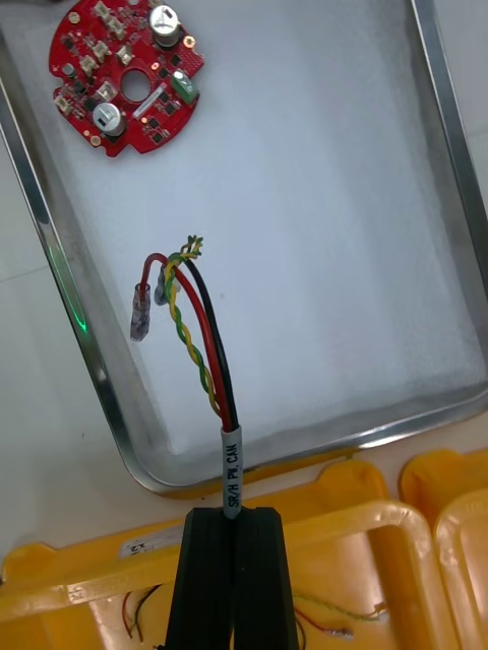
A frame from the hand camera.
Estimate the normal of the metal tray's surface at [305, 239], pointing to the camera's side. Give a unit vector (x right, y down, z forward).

[0.00, 0.13, -0.99]

